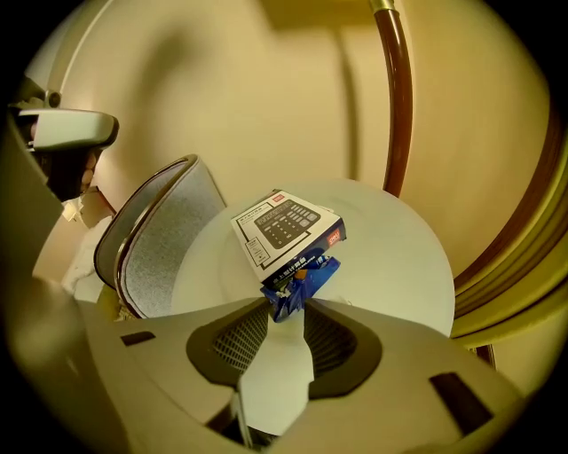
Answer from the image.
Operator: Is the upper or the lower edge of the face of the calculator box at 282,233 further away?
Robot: the upper edge
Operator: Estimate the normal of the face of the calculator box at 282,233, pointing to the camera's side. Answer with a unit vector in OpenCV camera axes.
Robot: x=-0.33, y=-0.70, z=-0.63
